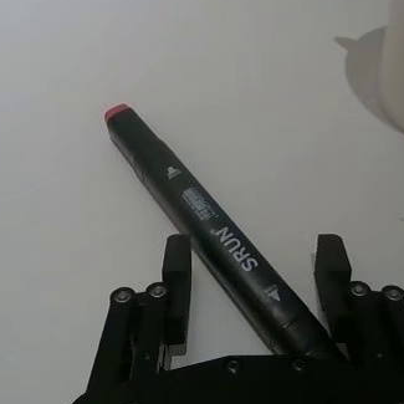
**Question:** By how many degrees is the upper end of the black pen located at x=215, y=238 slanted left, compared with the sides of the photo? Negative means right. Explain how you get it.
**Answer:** Ends: upper x=111, y=108; lower x=327, y=376
Result: 39

